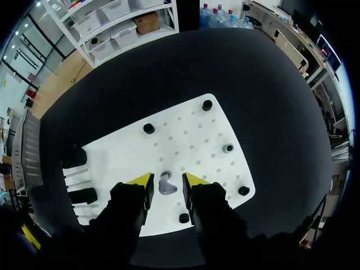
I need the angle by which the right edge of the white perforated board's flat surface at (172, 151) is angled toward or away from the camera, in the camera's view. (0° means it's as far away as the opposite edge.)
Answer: 5° toward
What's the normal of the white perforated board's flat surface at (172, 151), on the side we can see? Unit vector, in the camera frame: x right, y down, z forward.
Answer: (-0.03, -0.23, -0.97)
